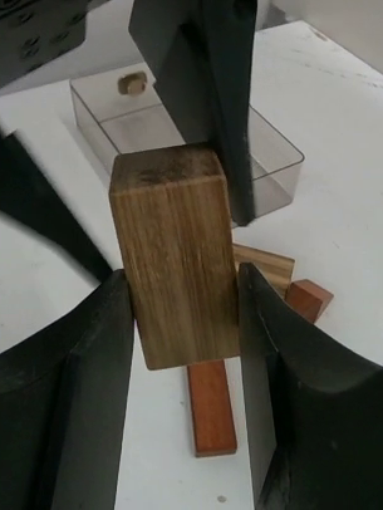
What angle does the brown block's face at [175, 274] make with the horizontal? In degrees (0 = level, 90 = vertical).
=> 64°
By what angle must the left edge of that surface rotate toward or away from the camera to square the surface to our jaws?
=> turn it 7° away from the camera
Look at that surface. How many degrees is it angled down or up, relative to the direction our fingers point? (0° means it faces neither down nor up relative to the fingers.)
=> 29° up
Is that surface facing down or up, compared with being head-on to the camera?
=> down
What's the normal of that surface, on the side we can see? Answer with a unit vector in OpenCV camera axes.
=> (0.10, 0.44, -0.89)
